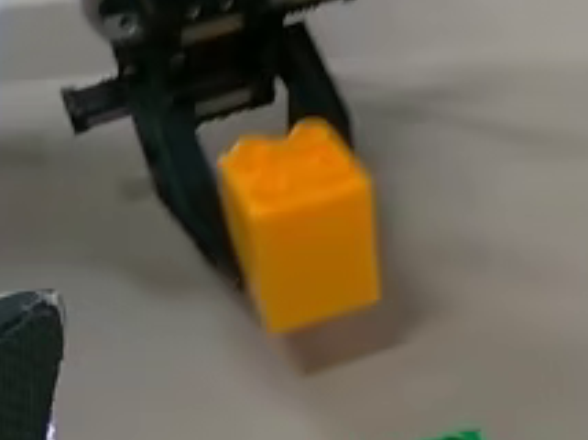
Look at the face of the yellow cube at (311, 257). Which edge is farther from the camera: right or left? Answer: right
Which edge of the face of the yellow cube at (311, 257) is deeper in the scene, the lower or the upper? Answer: lower
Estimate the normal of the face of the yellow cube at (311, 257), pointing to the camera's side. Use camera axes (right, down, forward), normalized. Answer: [0.24, 0.55, -0.80]
